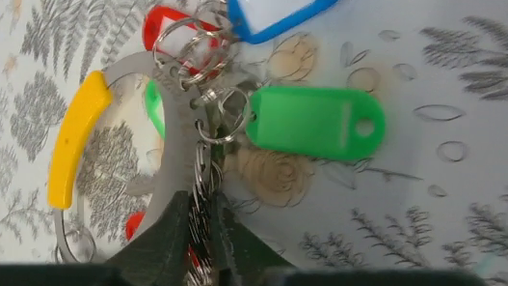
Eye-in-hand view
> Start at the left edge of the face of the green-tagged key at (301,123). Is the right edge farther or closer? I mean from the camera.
Closer
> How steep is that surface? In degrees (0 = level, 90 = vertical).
2°
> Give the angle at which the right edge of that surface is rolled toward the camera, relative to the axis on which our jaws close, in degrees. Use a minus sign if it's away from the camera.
38
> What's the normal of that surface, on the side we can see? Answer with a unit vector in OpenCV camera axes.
x=-0.51, y=0.03, z=-0.86
